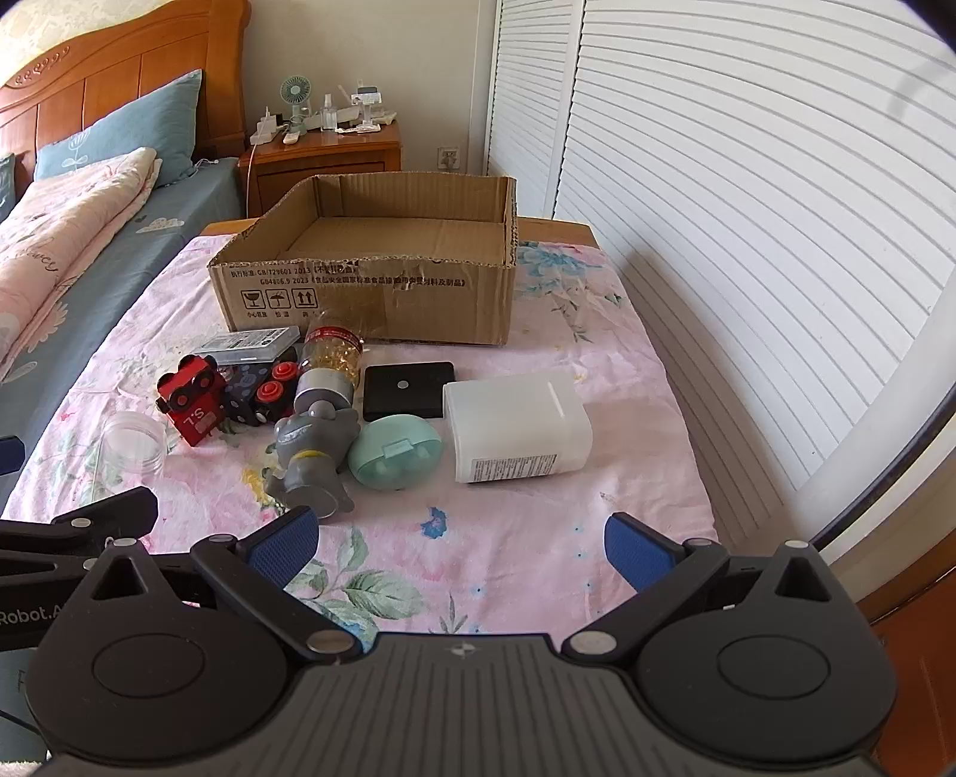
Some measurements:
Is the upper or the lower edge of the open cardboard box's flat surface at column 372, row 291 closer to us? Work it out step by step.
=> Normal (right, down, forward): (-0.04, 0.69, -0.72)
Result: The upper edge.
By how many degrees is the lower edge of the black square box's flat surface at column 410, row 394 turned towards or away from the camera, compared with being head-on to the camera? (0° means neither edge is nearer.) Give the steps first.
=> Normal (right, down, forward): (0.06, -0.71, -0.70)
Result: Towards the camera by 44°.
